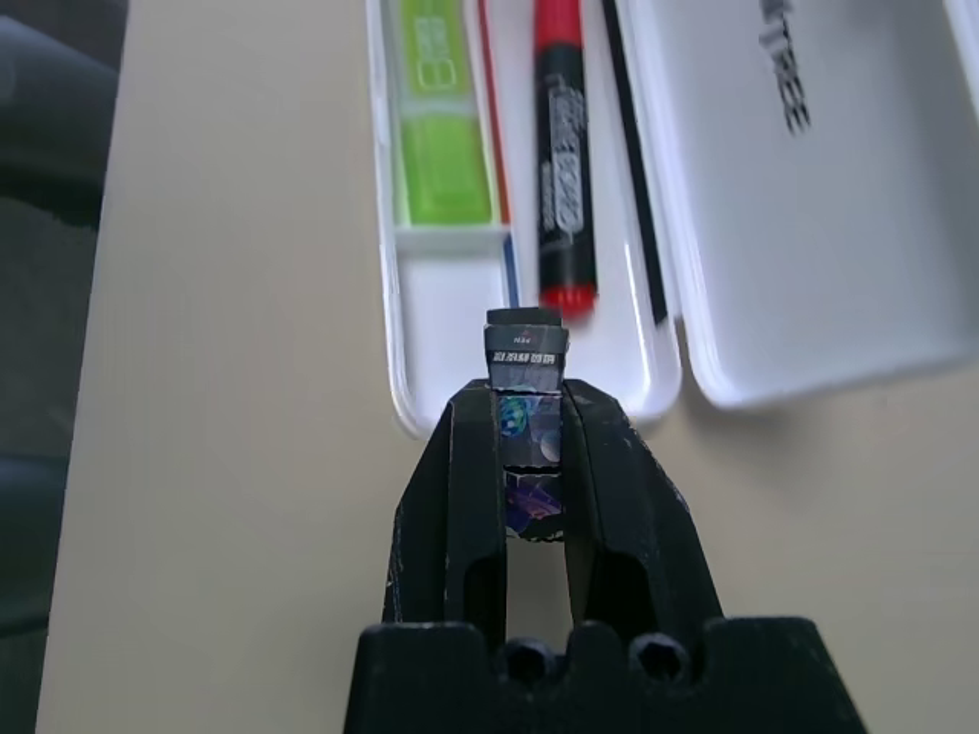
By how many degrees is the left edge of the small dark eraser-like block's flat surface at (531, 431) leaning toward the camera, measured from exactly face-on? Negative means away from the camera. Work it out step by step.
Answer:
Normal (right, down, forward): [0.06, -0.17, -0.98]
Result: 7
